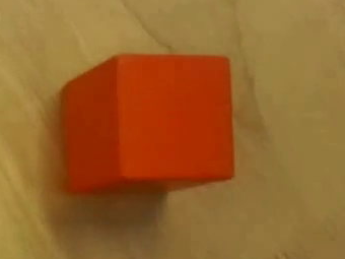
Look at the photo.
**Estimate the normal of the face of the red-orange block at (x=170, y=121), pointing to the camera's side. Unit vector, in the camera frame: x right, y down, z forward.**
(0.55, -0.19, -0.81)

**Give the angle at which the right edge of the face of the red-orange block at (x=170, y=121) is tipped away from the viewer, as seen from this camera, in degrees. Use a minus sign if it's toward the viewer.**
34

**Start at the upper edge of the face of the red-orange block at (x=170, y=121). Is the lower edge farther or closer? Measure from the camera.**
Closer.

